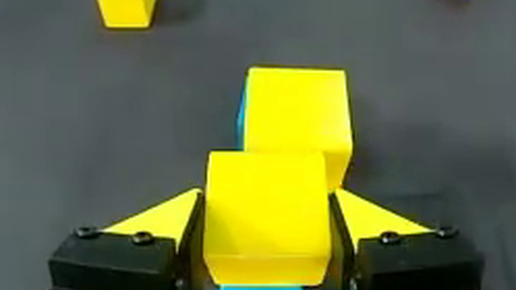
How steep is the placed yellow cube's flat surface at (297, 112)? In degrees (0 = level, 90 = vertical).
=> 2°.
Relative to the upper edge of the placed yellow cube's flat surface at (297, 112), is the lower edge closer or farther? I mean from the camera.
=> Closer.
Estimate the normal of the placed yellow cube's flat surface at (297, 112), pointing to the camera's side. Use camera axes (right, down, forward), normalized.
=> (-0.02, -0.49, -0.87)
